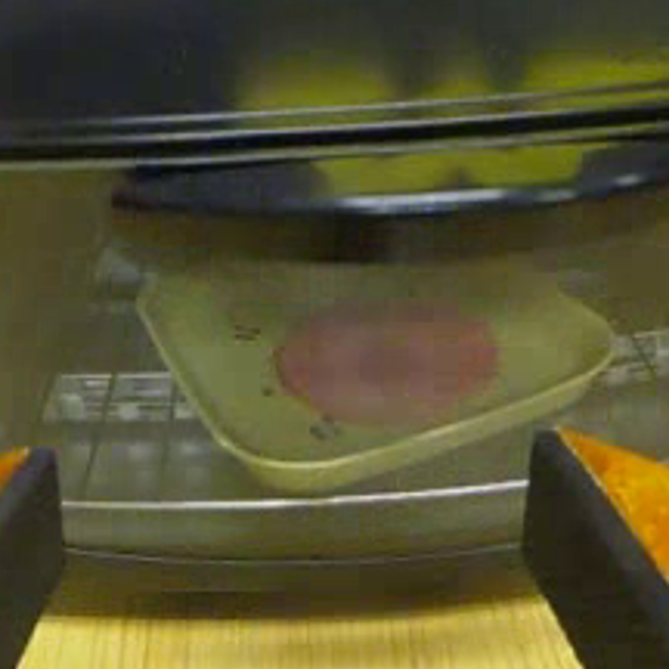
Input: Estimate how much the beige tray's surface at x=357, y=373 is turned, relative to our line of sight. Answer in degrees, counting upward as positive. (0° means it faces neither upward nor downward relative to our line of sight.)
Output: -38
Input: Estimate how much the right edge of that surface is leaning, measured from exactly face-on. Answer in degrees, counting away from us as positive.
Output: 6
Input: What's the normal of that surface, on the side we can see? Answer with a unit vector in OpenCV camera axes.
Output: x=0.06, y=0.58, z=-0.81
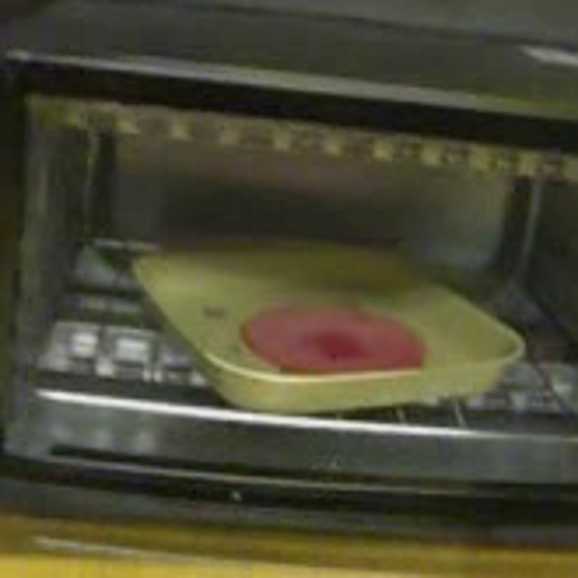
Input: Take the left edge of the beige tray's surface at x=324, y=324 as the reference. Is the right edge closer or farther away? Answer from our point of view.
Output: Farther away.
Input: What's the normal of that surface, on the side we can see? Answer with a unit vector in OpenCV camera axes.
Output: x=0.12, y=-0.91, z=-0.40
